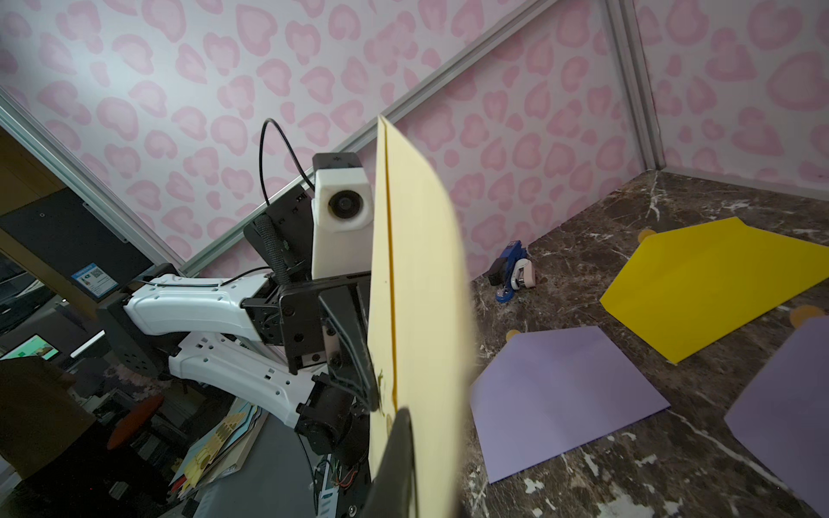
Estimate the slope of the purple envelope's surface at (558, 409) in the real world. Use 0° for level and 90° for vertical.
1°
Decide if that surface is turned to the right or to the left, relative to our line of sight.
to the left
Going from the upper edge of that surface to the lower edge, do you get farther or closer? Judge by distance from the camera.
closer
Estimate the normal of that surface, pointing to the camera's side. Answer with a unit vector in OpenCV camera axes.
x=-0.55, y=-0.74, z=-0.40
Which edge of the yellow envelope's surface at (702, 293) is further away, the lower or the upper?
the upper edge
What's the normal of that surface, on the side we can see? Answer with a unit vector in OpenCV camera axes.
x=-0.55, y=-0.74, z=-0.39
